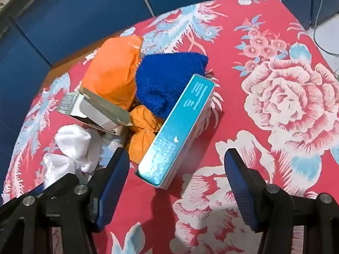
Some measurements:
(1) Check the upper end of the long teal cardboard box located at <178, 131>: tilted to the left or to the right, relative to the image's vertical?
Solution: To the right
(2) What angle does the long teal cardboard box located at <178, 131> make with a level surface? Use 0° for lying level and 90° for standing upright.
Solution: 0 deg
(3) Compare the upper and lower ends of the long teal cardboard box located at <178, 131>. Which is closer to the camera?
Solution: The lower end
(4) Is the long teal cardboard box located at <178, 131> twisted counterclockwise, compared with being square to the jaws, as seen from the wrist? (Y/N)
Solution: N
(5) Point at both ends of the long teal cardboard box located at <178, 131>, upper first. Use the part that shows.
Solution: <207, 78> and <148, 184>
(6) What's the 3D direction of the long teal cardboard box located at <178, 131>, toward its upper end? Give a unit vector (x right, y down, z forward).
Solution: x=0.48, y=-0.84, z=0.25
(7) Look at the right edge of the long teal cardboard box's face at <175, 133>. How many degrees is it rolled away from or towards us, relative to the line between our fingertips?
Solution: Towards us by 3 deg
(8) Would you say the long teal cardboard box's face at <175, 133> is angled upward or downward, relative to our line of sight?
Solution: Upward
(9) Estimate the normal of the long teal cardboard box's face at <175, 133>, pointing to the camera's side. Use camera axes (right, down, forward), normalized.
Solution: x=-0.09, y=-0.34, z=-0.94
